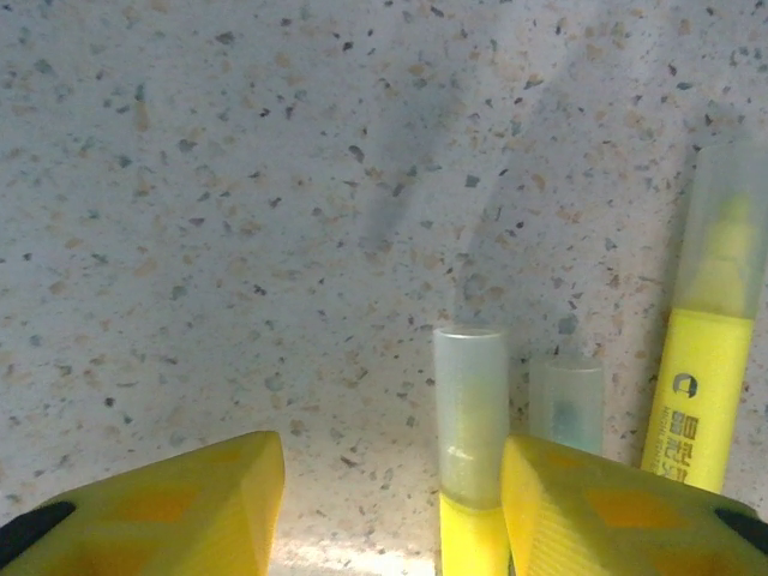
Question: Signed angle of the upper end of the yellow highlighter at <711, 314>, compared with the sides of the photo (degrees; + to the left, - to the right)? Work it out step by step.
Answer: Ends: upper <743, 142>; lower <679, 481>
Result: -11

